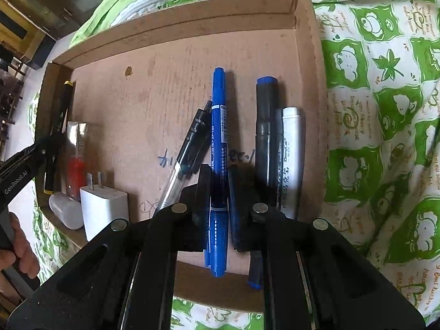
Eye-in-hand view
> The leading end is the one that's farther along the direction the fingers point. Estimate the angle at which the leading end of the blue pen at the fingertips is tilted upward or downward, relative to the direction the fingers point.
Upward by 59 degrees.
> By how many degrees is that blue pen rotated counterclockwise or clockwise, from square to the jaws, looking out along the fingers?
0 degrees.
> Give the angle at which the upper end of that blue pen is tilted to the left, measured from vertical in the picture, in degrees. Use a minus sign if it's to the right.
0
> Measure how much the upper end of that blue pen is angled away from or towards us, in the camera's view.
Away from us by 3 degrees.
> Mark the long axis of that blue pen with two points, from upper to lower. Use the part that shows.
[219, 67] and [218, 276]
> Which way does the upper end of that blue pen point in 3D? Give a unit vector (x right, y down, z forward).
[0.00, -1.00, 0.08]
